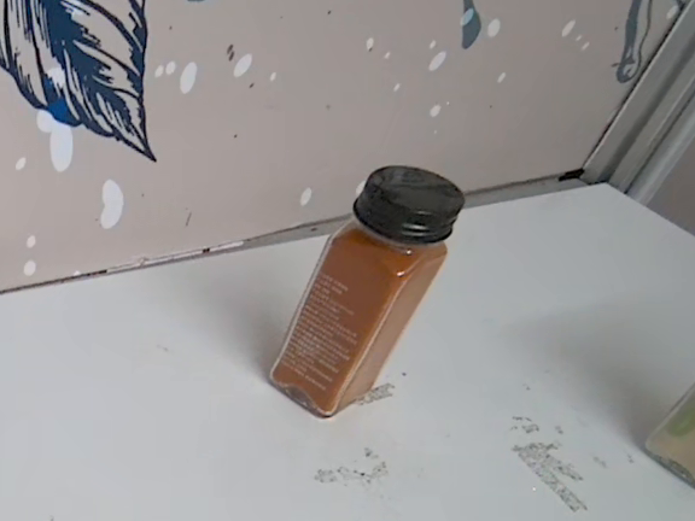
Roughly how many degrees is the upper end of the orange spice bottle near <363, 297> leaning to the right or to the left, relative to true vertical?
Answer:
left by 1°
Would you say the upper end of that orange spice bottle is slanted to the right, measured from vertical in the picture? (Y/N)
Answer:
Y
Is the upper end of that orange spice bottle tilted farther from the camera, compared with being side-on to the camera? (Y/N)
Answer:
N
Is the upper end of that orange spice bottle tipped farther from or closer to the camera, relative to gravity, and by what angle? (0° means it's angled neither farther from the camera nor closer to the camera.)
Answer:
farther by 3°
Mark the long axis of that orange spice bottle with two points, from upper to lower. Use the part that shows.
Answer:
<426, 170> and <306, 409>
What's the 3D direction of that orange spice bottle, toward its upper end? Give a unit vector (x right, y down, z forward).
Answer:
(0.35, -0.86, -0.38)
